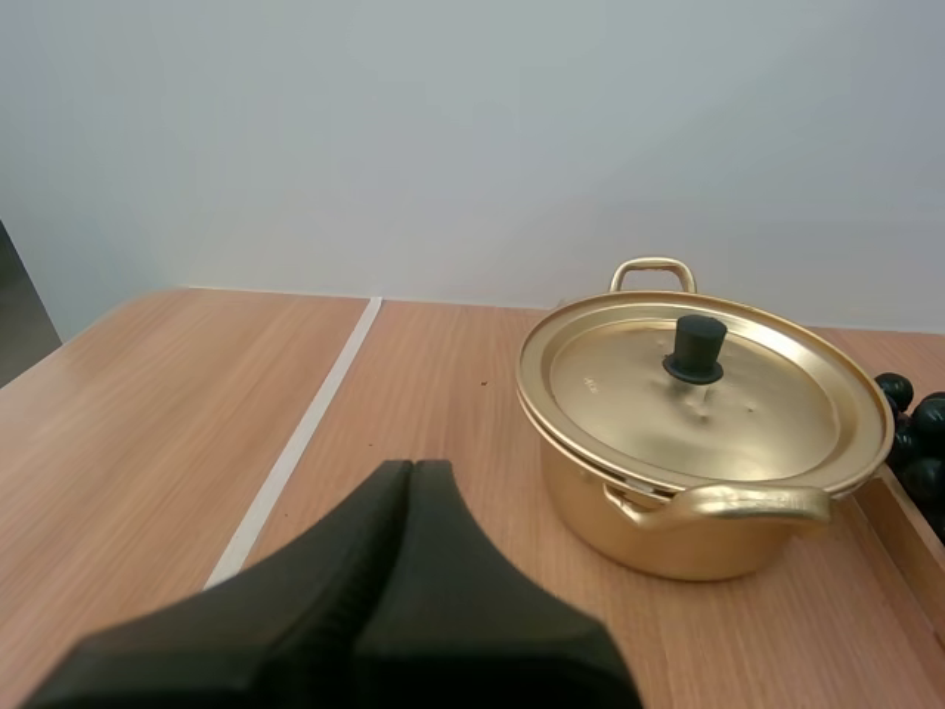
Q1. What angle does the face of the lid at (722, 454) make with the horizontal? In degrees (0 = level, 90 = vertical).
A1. 2°

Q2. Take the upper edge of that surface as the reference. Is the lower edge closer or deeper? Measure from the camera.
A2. closer

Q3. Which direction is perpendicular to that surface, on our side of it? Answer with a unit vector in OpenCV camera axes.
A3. x=0.00, y=-0.84, z=-0.54

